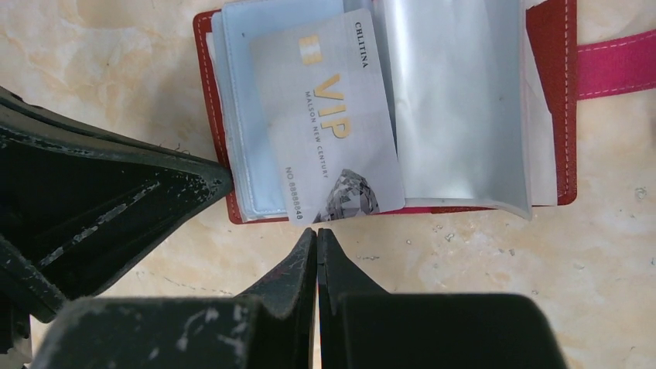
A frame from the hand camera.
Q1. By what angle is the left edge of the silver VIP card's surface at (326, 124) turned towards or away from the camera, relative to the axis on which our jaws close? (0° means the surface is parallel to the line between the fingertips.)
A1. 9° away

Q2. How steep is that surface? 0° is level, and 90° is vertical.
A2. 3°

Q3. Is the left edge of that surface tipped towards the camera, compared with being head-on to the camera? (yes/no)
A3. no

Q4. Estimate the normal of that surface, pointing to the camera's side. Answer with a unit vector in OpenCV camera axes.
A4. x=-0.15, y=0.19, z=-0.97

